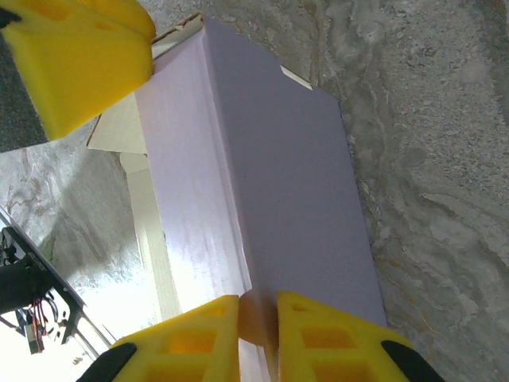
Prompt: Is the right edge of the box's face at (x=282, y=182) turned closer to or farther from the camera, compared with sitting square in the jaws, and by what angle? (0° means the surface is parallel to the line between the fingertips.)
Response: 57° farther from the camera

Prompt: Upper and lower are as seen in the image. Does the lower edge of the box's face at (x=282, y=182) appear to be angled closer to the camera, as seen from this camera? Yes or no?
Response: yes

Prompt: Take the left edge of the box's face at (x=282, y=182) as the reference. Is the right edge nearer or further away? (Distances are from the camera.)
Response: further away

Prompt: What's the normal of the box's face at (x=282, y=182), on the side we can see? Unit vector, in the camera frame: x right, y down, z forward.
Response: [0.83, -0.19, -0.53]

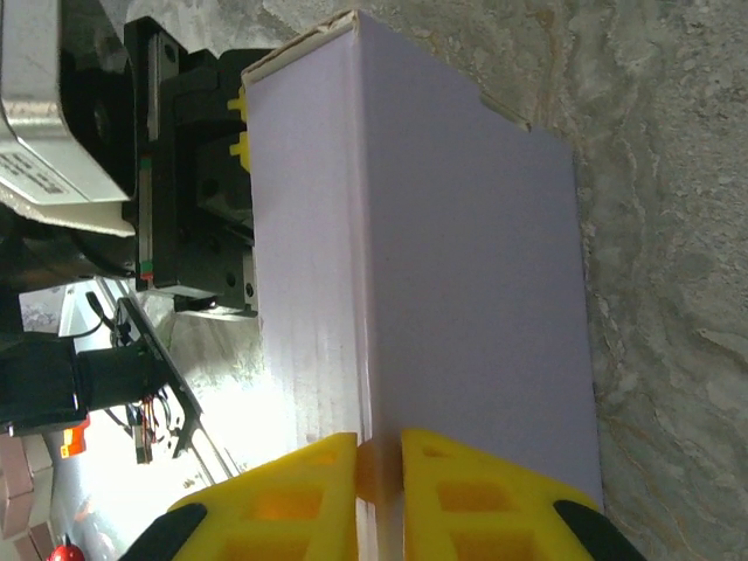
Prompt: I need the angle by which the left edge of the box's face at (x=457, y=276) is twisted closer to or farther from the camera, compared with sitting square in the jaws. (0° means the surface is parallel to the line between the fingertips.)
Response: 49° closer to the camera

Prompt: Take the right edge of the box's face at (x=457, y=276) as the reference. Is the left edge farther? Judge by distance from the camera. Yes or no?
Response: no

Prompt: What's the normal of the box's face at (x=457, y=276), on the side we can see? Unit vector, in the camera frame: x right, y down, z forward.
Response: [0.75, -0.07, -0.66]

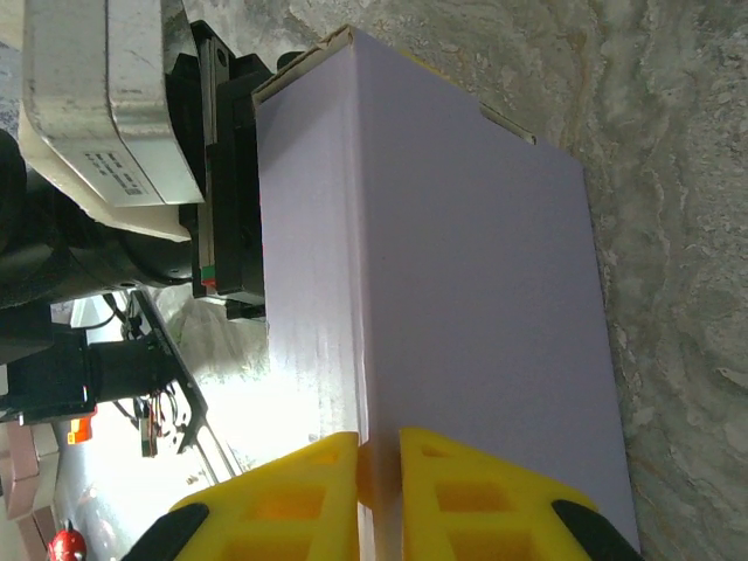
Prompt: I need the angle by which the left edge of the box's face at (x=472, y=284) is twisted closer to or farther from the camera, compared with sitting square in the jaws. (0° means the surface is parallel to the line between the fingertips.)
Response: 44° closer to the camera

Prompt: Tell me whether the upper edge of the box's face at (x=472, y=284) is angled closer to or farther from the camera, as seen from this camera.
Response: farther from the camera

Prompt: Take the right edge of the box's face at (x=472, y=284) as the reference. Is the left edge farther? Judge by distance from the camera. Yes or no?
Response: no

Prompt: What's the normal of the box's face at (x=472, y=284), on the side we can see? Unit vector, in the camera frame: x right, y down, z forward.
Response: [0.69, -0.14, -0.71]

